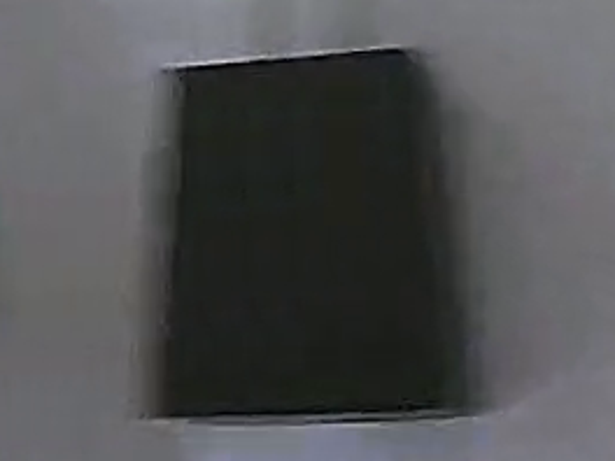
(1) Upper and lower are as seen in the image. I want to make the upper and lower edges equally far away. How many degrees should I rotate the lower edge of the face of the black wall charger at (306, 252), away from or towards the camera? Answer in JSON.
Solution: {"turn": "away", "degrees": 10}
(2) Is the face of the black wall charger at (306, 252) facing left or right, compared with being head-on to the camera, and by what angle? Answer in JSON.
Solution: {"direction": "left", "degrees": 17}
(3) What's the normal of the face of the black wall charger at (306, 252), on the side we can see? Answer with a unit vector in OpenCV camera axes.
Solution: [-0.29, -0.18, -0.94]
